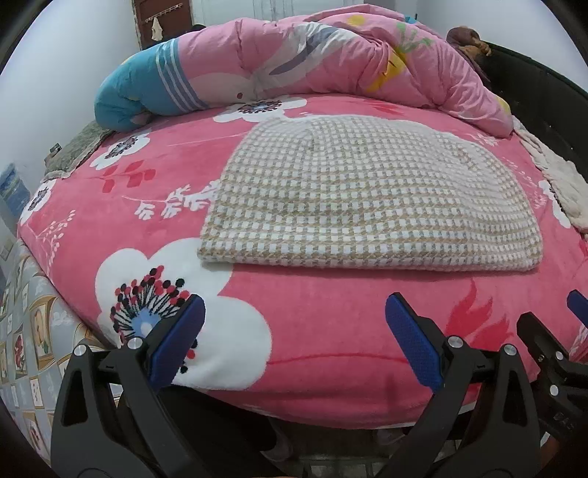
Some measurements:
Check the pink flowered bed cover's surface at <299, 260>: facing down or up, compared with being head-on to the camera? up
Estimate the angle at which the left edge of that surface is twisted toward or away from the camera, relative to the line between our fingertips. 6 deg away from the camera
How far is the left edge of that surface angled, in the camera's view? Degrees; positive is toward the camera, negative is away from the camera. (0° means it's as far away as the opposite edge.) -5
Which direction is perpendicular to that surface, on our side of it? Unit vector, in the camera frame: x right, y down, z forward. x=-0.10, y=-0.43, z=-0.90
